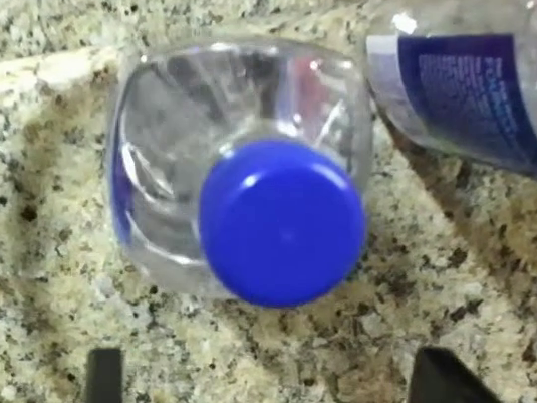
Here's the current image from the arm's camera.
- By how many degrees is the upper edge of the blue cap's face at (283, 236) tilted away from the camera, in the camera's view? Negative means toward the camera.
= -14
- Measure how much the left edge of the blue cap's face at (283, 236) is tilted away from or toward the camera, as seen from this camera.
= 11° toward the camera.
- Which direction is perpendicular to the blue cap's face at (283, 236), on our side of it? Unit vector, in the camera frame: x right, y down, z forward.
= [0.17, 0.19, -0.97]
